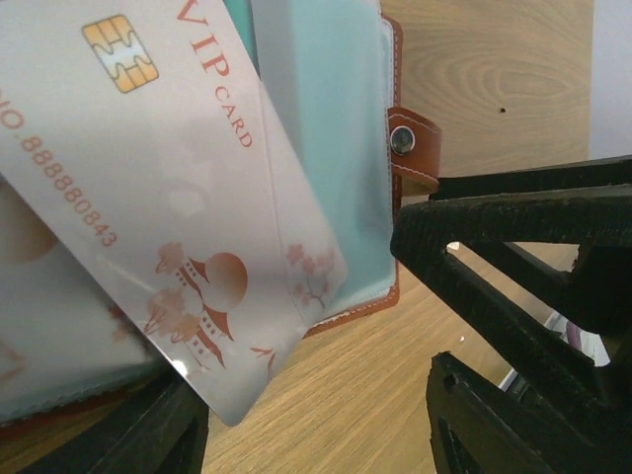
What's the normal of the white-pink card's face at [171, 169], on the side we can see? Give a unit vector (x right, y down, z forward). (0.73, 0.05, -0.69)
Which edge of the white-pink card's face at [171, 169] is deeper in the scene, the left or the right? Right.
